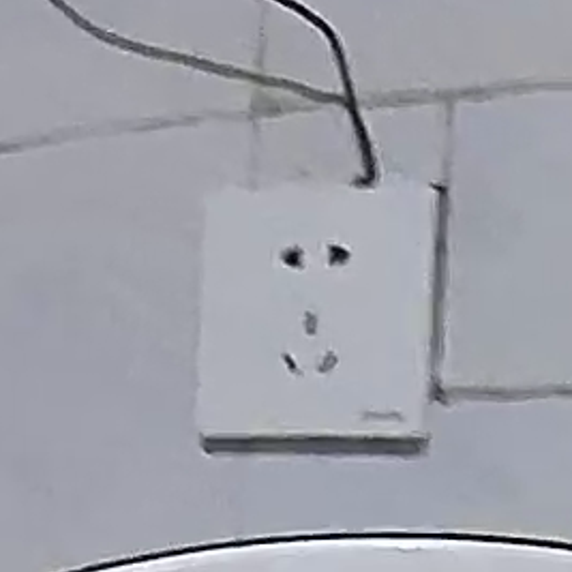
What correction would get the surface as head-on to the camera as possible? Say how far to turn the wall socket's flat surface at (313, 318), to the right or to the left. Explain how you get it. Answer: Normal (right, down, forward): (-0.43, -0.17, -0.89)
Result: Turn it 25 degrees right.
